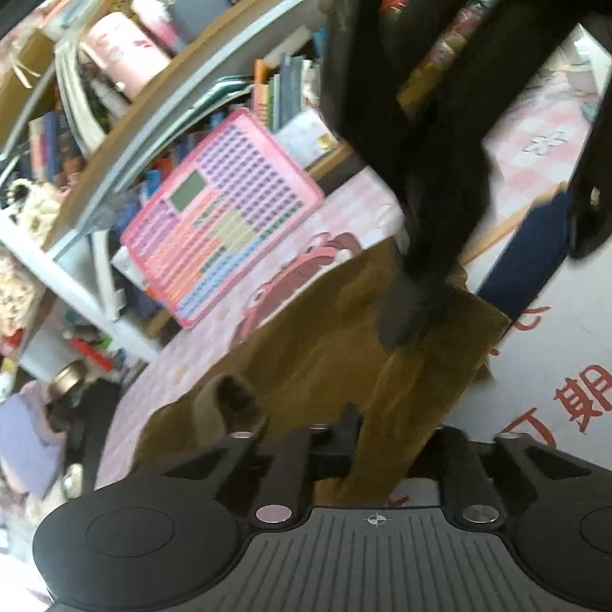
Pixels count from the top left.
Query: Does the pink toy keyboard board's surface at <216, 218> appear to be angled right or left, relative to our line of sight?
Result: left
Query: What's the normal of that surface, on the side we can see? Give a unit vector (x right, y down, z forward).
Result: [-0.17, 0.19, -0.97]
